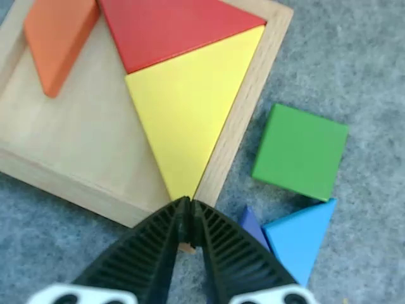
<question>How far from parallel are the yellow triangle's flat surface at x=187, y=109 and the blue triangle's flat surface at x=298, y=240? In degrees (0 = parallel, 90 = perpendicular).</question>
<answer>1 deg</answer>
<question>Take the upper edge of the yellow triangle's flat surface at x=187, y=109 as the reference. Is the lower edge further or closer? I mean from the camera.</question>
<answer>closer</answer>
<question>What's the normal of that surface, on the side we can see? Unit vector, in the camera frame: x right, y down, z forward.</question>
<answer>x=0.03, y=-0.09, z=-1.00</answer>
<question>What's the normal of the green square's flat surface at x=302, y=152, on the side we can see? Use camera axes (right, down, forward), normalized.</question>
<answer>x=-0.01, y=-0.11, z=-0.99</answer>
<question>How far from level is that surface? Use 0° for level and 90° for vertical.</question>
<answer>2 deg</answer>
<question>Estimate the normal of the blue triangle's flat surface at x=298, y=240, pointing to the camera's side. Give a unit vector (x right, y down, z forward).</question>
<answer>x=0.02, y=-0.08, z=-1.00</answer>
